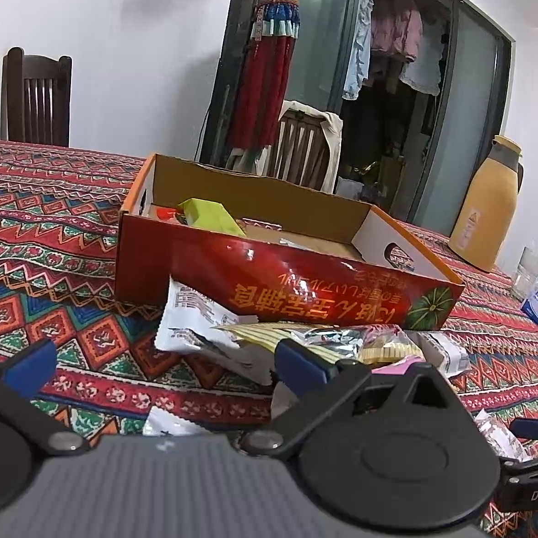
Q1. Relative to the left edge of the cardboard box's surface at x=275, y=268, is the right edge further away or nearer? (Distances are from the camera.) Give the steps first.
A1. Normal (right, down, forward): x=0.19, y=0.51, z=-0.84
Result: further away

